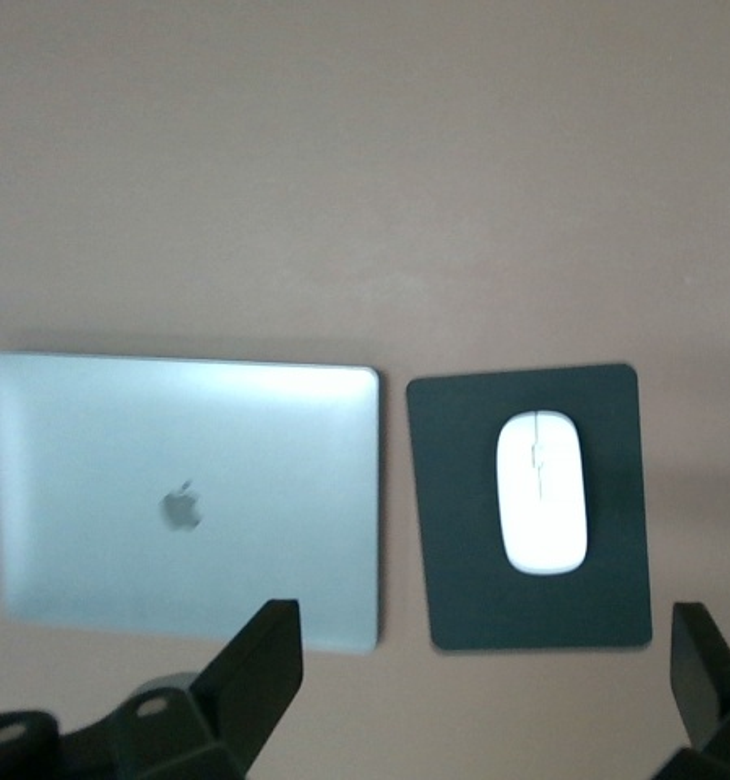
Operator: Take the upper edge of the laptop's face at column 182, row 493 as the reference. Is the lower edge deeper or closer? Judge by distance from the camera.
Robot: Deeper.
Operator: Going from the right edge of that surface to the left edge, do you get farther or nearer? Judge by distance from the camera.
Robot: Farther.
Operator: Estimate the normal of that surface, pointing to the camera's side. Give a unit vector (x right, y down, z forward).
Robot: x=-0.34, y=0.09, z=-0.94
